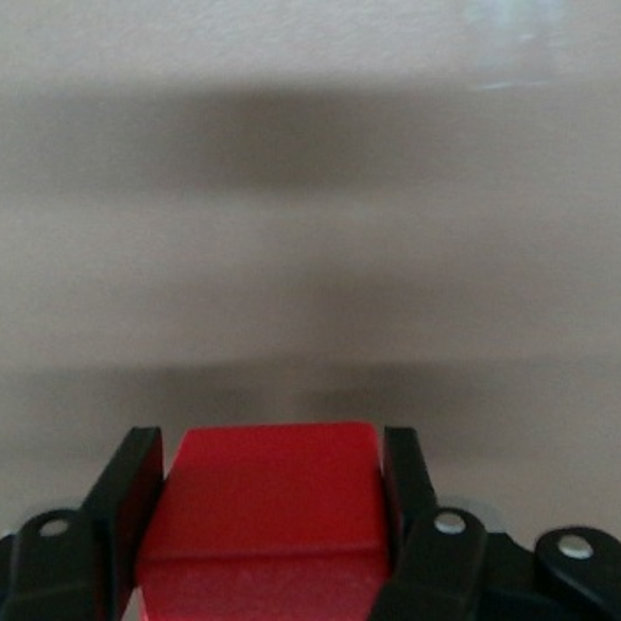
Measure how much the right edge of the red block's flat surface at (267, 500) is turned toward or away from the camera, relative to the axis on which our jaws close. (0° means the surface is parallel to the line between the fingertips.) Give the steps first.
Normal (right, down, forward): x=-0.07, y=-0.93, z=-0.36
Line between the fingertips: x=1.00, y=-0.02, z=-0.01
Result: Toward by 3 degrees
